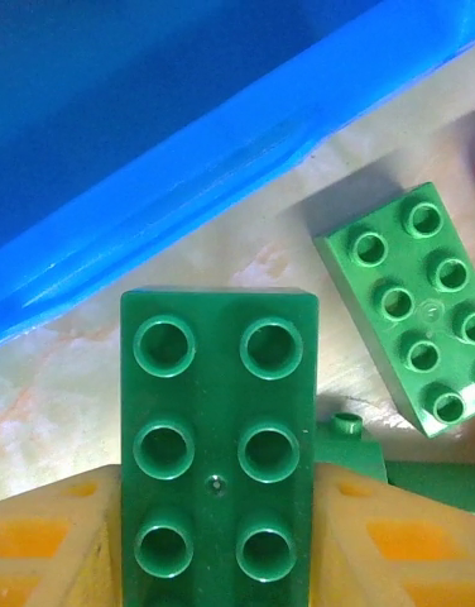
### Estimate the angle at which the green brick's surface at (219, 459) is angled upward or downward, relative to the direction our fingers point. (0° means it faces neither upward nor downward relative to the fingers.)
up by 26°

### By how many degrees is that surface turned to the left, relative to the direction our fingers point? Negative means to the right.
2

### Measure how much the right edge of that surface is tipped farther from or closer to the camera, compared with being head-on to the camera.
closer by 2°

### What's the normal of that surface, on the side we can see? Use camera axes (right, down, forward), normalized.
[0.00, 0.05, -1.00]

